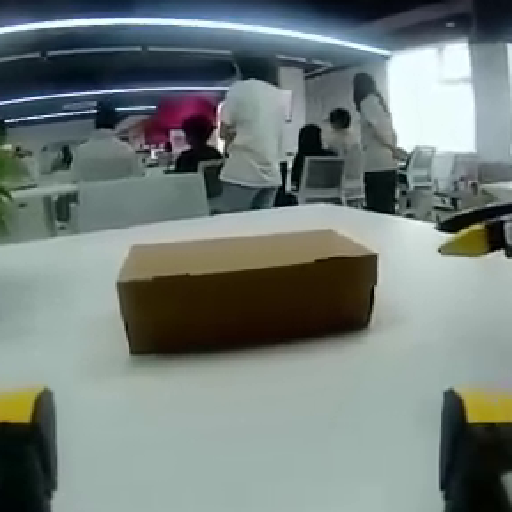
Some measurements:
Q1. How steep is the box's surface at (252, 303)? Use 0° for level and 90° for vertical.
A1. 87°

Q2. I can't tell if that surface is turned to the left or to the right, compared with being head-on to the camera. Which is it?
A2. right

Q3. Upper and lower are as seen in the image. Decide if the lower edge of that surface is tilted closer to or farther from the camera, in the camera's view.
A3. farther

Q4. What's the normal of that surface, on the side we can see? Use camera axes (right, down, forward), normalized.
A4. x=0.20, y=0.32, z=-0.93

